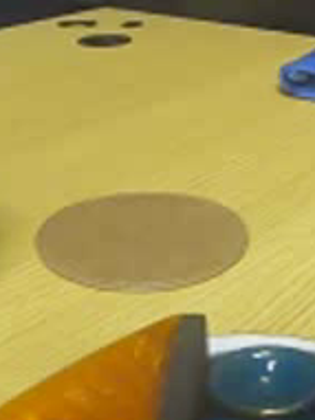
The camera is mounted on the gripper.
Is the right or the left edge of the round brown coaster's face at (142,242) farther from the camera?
Left.
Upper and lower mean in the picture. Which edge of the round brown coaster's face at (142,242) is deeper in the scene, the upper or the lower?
Upper.
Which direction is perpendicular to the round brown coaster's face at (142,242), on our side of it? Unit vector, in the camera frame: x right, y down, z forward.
[-0.07, -0.86, -0.51]
